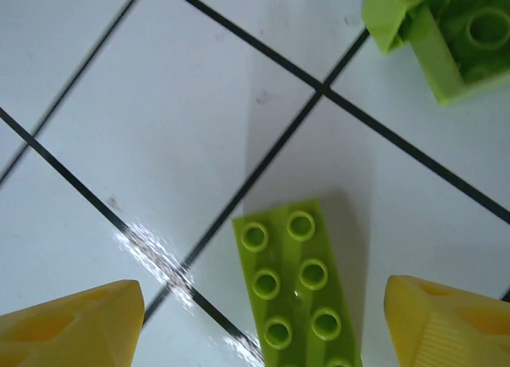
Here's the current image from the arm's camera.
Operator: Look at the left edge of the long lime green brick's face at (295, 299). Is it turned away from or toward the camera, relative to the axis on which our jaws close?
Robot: Away.
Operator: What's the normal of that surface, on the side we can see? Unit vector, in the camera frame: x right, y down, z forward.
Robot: [-0.17, -0.10, -0.98]
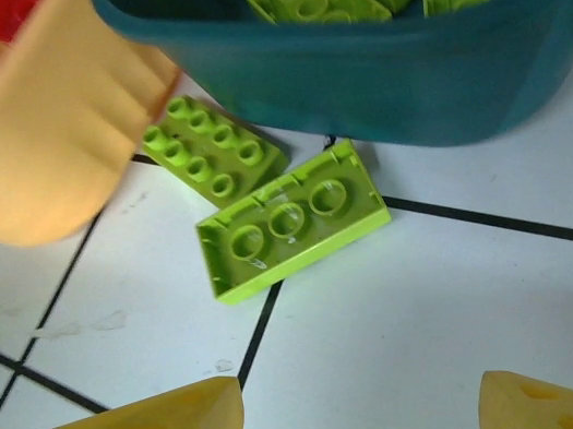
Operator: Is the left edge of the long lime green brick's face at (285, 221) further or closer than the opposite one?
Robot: Further.
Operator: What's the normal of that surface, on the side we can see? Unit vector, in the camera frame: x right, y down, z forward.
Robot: [-0.42, -0.36, -0.83]
